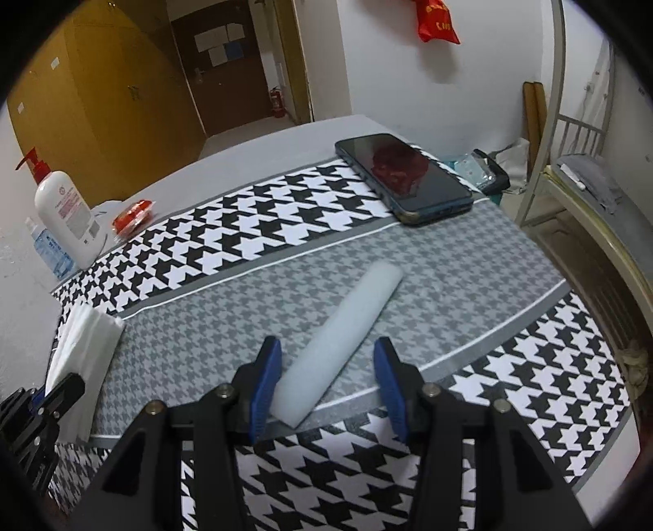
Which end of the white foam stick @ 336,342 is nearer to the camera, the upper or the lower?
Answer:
lower
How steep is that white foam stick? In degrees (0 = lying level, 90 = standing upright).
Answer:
2 degrees
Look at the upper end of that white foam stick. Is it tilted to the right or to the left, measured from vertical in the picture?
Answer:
right
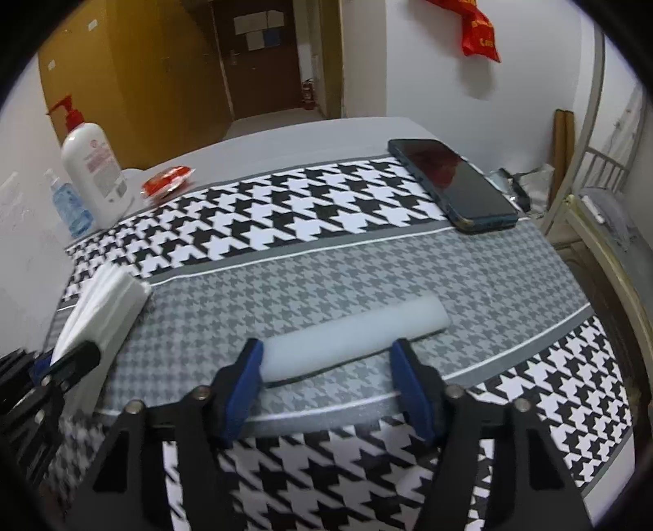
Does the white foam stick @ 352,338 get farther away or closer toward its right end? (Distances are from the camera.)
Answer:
farther away
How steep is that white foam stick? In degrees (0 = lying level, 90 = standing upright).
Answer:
0 degrees
